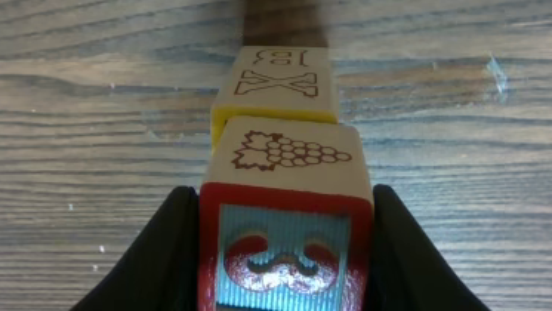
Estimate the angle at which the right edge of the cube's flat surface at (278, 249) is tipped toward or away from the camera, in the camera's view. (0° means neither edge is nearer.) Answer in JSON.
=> {"direction": "toward", "degrees": 4}
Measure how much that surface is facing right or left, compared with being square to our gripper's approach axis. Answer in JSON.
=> {"direction": "left", "degrees": 5}
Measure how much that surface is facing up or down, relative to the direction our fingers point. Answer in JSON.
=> {"direction": "up", "degrees": 24}
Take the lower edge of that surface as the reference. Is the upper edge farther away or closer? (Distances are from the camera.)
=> Closer.
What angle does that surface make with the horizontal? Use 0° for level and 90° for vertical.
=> 14°.
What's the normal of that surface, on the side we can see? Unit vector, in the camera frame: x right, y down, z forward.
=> [-0.07, 0.25, -0.96]
